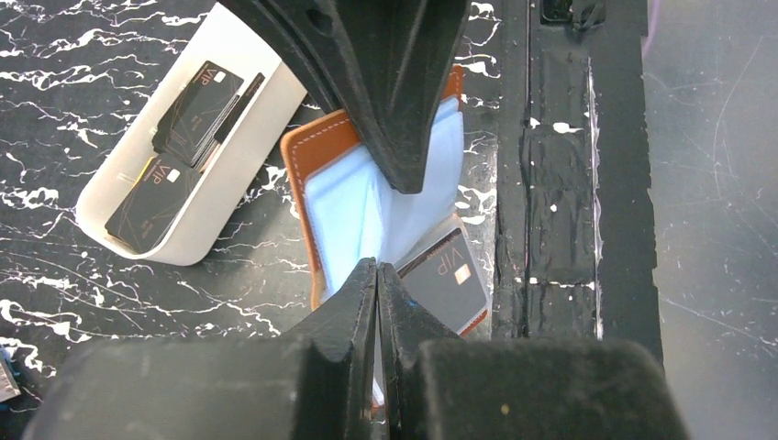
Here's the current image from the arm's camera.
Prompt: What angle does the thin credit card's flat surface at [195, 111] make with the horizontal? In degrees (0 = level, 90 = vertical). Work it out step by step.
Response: Normal (right, down, forward): [-0.09, -0.22, -0.97]
Up: [-0.08, -0.25, -0.97]
Result: 2 degrees

